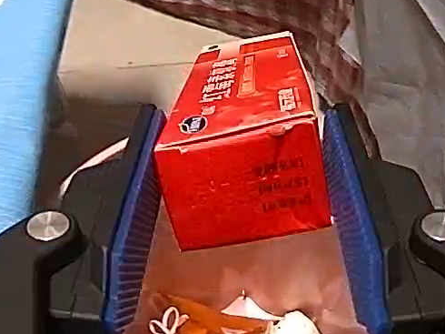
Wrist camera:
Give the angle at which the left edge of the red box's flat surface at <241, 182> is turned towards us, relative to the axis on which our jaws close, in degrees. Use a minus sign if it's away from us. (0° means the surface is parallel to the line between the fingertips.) -2
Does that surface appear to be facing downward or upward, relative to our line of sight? down
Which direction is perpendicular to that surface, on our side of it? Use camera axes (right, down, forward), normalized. x=-0.06, y=0.37, z=-0.93
